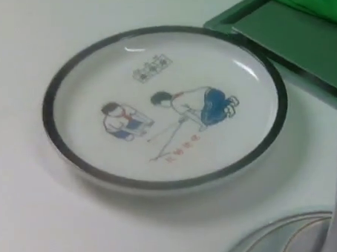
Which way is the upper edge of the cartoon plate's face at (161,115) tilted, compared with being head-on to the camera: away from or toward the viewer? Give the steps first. Normal (right, down, forward): [-0.04, -0.69, -0.72]
Result: away
